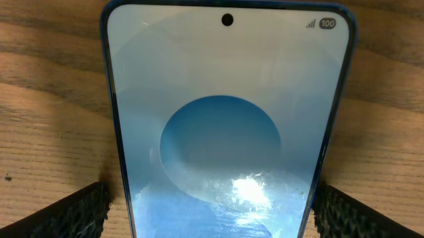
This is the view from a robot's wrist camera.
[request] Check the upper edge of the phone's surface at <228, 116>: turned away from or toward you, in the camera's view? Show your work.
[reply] Normal (right, down, forward): (-0.01, 0.36, -0.93)
Result: Toward.
